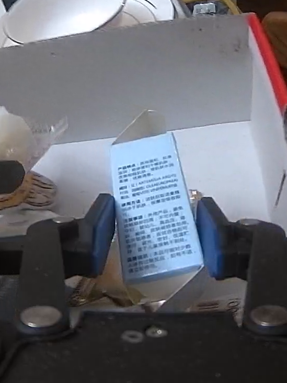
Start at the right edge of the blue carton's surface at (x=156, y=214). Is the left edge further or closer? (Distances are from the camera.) further
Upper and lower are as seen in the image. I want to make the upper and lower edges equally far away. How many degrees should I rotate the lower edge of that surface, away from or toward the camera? turn it 29 deg away from the camera
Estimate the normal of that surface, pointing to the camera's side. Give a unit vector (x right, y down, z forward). [-0.21, -0.53, -0.82]
